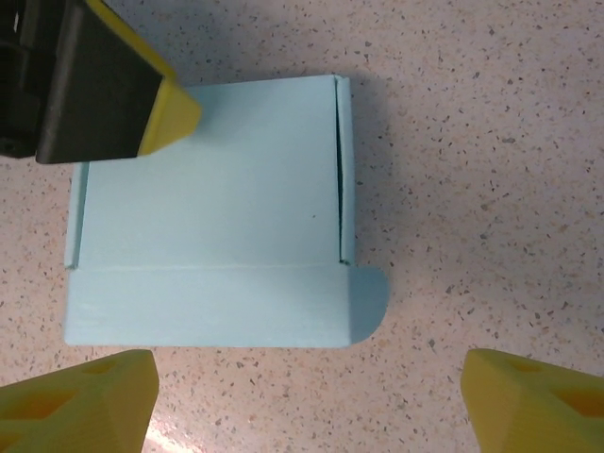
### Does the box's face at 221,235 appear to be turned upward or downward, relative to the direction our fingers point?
Upward.

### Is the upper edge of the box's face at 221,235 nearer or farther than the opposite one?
Farther.

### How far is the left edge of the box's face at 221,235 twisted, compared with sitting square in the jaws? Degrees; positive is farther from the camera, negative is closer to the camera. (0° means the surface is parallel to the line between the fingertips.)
6

